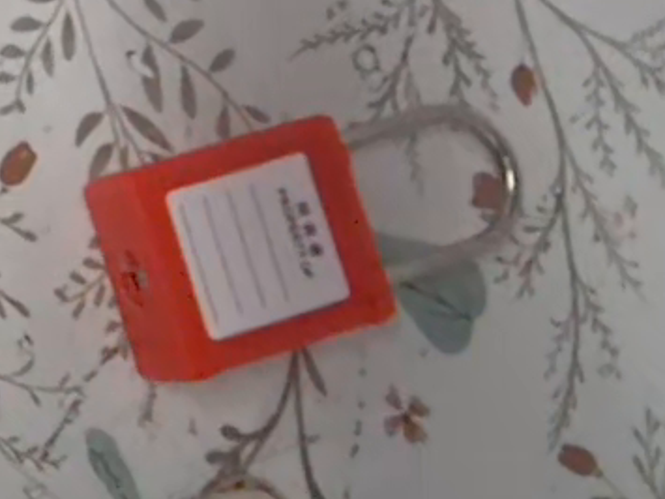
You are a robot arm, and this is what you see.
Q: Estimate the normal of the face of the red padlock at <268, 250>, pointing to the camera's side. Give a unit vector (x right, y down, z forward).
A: (0.56, -0.06, -0.83)
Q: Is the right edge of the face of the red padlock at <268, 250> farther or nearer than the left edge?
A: Farther.
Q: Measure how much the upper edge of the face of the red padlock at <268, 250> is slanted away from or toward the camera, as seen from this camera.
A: Away from the camera by 4°.
